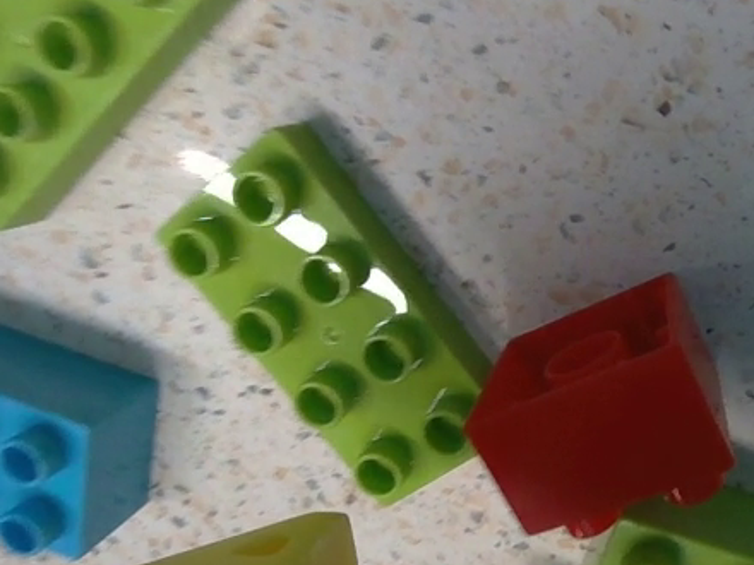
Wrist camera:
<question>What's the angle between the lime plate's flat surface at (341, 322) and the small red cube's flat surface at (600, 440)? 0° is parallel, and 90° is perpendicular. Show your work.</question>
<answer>Normal (right, down, forward): (-0.35, 0.27, -0.90)
Other normal: (-0.40, 0.28, -0.87)
Result: 3°</answer>
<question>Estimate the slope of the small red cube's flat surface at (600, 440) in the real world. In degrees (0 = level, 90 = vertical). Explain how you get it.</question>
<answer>Normal (right, down, forward): (-0.40, 0.28, -0.87)
Up: (-0.38, 0.30, -0.88)
Result: 1°</answer>
